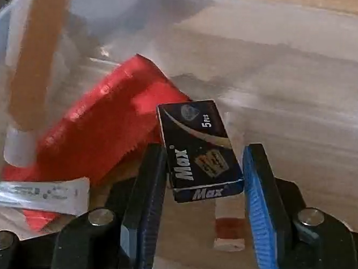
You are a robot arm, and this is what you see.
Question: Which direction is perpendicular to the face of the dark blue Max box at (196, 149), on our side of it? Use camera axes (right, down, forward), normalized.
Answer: x=0.08, y=-0.67, z=-0.74

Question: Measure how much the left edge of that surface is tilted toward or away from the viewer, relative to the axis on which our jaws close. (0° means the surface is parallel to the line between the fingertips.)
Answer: toward the viewer by 7°

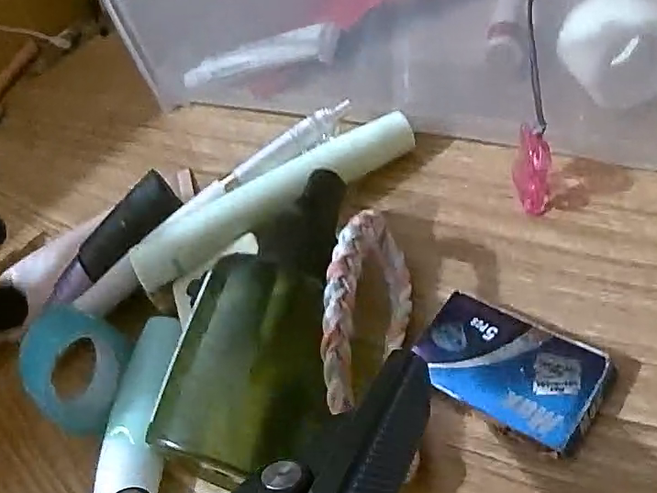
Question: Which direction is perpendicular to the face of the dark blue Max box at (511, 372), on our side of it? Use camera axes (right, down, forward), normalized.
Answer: x=-0.38, y=-0.62, z=-0.69

